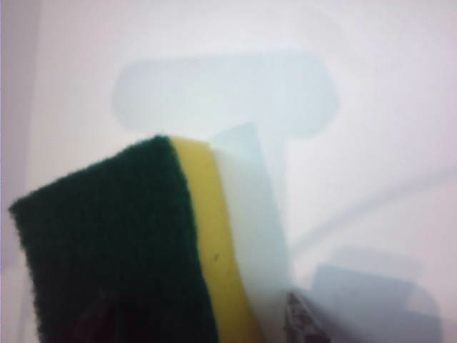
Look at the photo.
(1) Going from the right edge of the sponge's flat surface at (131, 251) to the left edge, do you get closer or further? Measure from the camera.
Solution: Further
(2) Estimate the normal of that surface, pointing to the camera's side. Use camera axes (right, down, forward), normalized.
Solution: x=-0.42, y=0.00, z=-0.91
